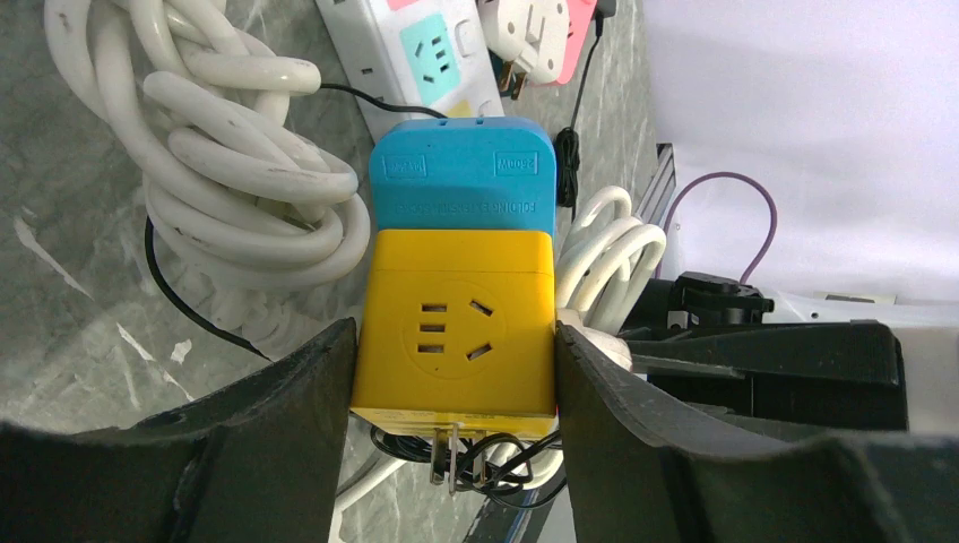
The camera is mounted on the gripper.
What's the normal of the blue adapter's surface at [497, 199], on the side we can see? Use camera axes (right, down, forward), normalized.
x=-0.03, y=0.21, z=-0.98
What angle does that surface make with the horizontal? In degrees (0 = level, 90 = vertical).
58°
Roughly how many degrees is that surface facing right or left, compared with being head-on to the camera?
0°
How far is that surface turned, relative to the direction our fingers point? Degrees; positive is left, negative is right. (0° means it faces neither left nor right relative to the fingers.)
2
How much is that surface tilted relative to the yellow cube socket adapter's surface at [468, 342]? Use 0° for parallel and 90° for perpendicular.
36°
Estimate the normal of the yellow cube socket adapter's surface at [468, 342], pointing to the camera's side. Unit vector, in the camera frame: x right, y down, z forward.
x=0.00, y=-0.40, z=-0.92
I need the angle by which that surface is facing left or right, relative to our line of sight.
1° left
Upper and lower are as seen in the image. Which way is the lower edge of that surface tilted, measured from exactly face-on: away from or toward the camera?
toward the camera
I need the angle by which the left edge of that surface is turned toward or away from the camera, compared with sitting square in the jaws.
0°
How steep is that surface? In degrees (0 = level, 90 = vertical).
62°
